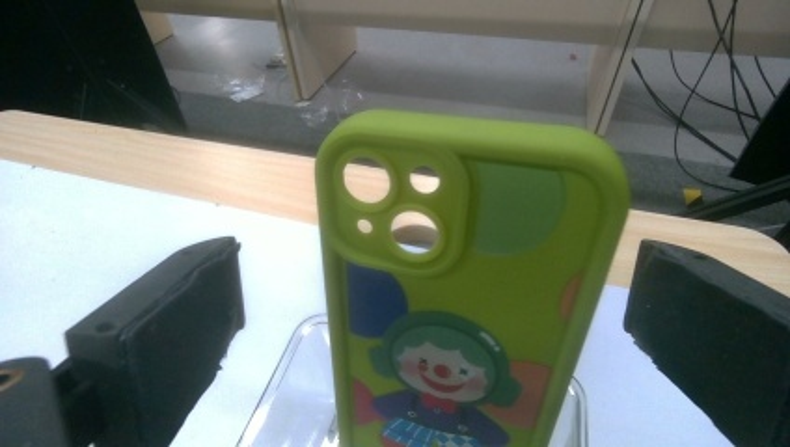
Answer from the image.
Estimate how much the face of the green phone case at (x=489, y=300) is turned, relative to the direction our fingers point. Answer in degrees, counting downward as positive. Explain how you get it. Normal (right, down, forward): [-0.25, 0.48, -0.84]
Fingers: [-0.01, -0.31, 0.95]
Result: 12
